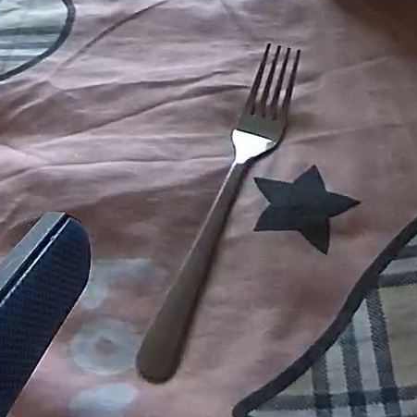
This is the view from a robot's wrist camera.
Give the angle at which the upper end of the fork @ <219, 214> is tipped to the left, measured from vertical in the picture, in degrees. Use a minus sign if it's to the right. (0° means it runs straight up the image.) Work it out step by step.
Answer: Ends: upper <294, 47>; lower <146, 379>
Result: -24
